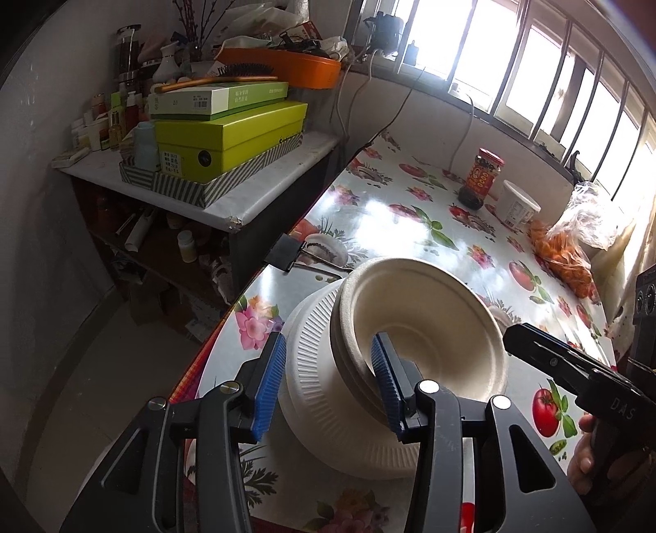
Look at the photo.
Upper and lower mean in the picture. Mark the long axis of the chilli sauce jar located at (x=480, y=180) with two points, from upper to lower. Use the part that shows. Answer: (x=493, y=154) and (x=466, y=206)
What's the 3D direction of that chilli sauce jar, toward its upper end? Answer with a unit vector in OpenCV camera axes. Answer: x=0.20, y=-0.69, z=-0.70
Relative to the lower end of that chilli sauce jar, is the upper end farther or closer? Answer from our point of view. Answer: closer
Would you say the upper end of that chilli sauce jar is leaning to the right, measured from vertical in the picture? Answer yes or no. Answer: yes
